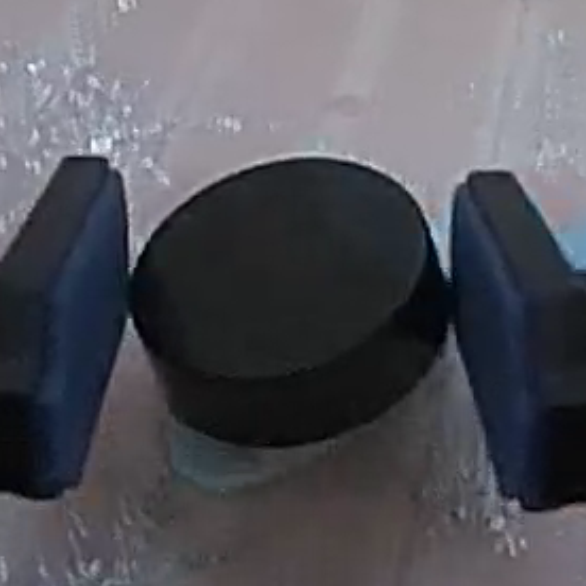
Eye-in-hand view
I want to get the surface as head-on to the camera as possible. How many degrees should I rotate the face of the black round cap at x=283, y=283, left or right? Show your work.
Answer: Normal (right, down, forward): x=-0.10, y=-0.66, z=-0.74
Result: turn it 8 deg right
